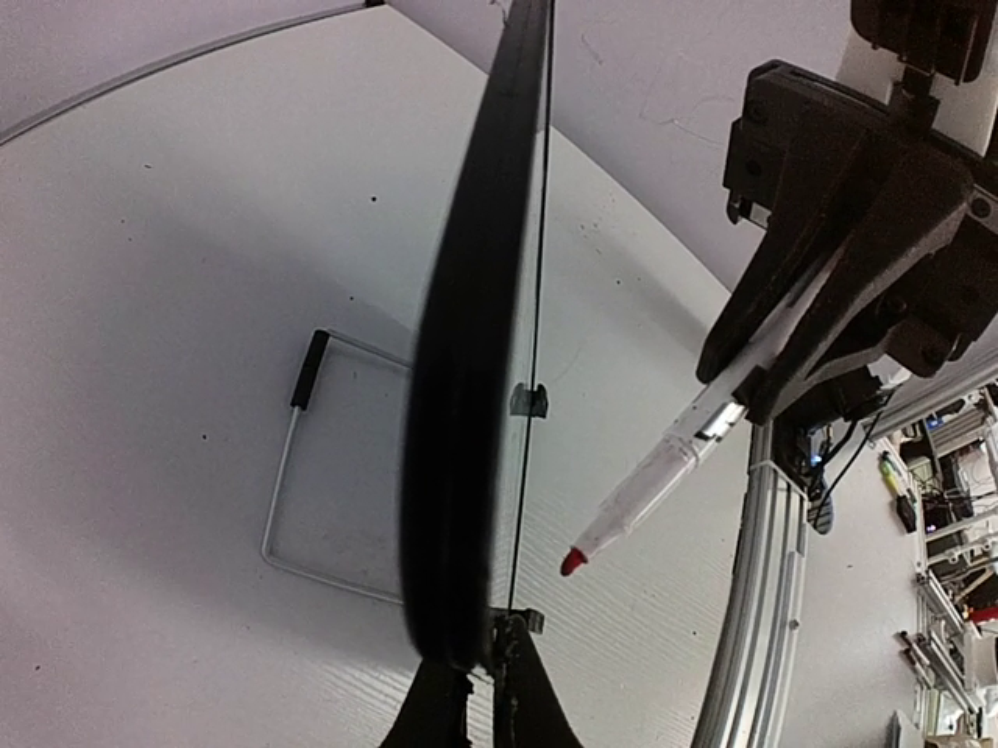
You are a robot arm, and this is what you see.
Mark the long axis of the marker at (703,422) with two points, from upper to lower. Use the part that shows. (826,255) and (564,576)
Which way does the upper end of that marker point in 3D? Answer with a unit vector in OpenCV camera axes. x=0.71, y=-0.66, z=0.25
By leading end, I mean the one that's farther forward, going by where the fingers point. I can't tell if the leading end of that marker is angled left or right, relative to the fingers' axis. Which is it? Right.
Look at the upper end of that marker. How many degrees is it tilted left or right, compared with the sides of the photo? Right by 39 deg.
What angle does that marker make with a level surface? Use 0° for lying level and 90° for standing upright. 28 deg.
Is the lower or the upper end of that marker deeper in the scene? Upper.
